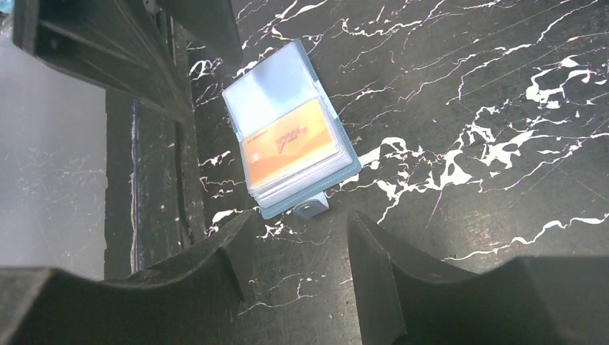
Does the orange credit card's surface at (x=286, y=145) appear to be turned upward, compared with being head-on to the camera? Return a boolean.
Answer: true
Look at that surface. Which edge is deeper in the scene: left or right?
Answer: the left edge
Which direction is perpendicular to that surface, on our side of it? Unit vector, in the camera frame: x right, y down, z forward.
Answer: [-0.45, -0.35, -0.82]
